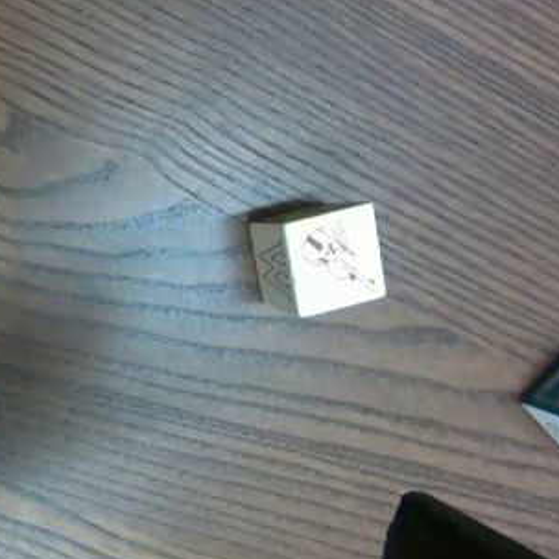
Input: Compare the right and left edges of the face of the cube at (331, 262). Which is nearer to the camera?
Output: The left edge
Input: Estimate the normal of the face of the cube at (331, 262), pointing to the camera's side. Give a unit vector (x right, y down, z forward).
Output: x=0.40, y=0.09, z=-0.91
